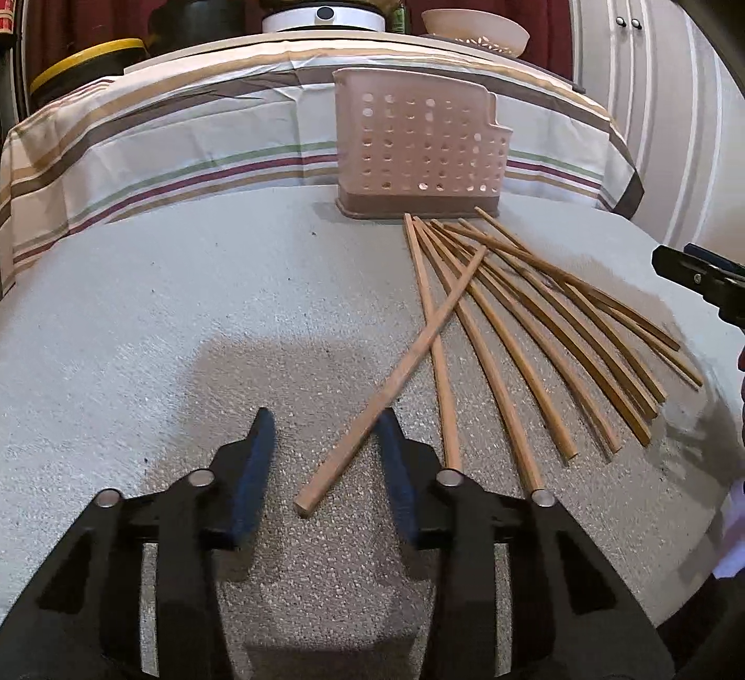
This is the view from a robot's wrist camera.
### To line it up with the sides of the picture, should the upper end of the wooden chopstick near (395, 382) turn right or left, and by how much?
turn it left by 36 deg

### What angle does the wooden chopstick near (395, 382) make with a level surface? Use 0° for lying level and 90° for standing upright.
1 deg

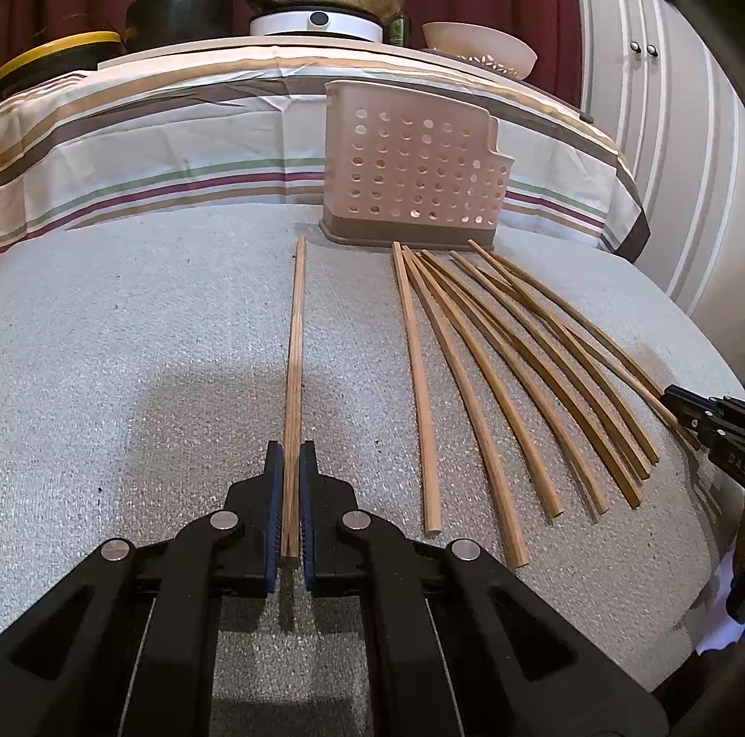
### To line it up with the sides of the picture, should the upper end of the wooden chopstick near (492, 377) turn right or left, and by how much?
turn it right by 29 deg

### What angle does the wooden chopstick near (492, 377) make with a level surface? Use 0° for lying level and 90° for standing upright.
0 deg

